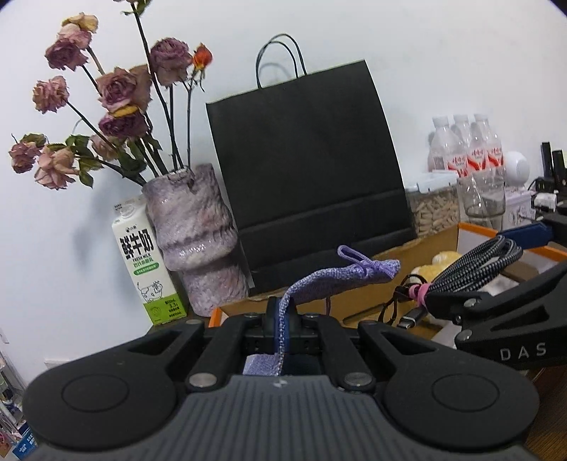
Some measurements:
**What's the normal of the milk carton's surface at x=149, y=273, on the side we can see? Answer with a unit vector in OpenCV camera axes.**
(0.23, 0.13, -0.97)

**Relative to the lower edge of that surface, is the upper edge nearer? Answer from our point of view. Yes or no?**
yes

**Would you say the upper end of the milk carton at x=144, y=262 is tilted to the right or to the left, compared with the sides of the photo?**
to the left

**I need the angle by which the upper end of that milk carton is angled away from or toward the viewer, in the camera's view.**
toward the viewer by 8°

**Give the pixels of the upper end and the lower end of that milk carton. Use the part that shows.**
x=124, y=201 and x=169, y=322

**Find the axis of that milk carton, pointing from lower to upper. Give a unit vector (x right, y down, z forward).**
(-0.27, -0.95, -0.18)

